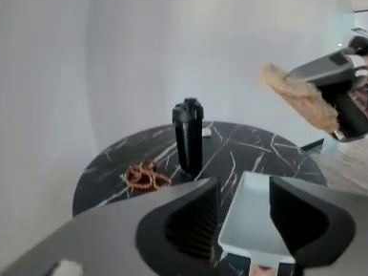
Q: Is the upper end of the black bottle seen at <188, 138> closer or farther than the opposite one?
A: Closer
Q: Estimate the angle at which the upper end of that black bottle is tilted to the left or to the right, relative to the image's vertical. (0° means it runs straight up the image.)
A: To the left by 2 deg
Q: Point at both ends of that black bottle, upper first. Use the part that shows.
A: <188, 97> and <191, 179>
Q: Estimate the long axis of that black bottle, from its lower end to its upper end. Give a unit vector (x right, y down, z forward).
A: (-0.04, -0.88, -0.48)
